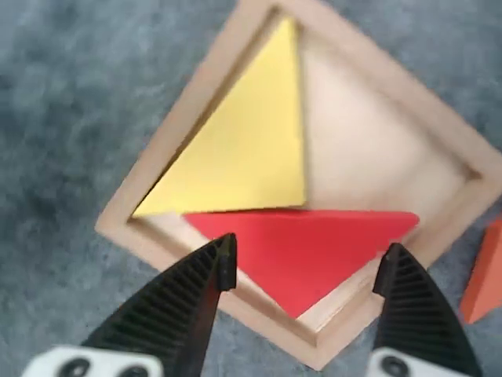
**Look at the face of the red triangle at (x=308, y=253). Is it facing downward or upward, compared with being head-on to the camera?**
downward

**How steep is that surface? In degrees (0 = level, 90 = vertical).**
6°

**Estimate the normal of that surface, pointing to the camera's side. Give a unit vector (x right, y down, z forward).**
[-0.07, 0.35, -0.94]

